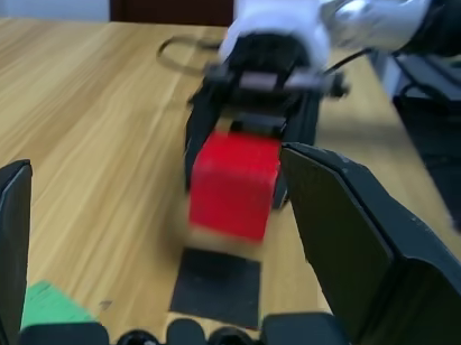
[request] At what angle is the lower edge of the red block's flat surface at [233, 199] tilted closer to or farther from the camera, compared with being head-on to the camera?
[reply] 27 degrees farther
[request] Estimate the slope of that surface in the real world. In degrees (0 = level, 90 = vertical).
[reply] 82 degrees
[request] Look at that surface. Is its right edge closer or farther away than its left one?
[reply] closer
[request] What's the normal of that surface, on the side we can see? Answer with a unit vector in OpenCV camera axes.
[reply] [-0.18, 0.40, -0.90]
